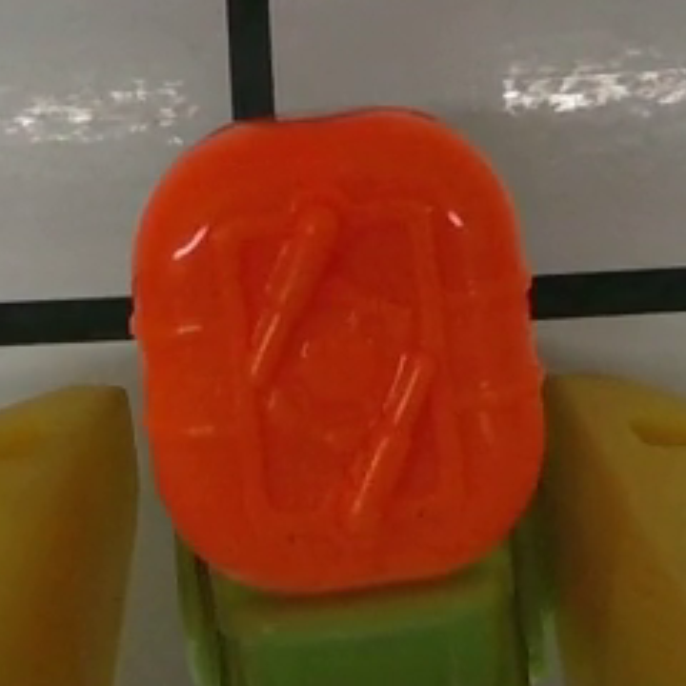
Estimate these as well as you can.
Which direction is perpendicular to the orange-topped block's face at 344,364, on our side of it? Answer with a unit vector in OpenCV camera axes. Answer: x=-0.01, y=0.21, z=-0.98
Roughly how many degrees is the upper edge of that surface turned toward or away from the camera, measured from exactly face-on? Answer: 13 degrees toward the camera.
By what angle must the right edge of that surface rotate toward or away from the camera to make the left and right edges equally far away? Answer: Turn it 1 degree away from the camera.
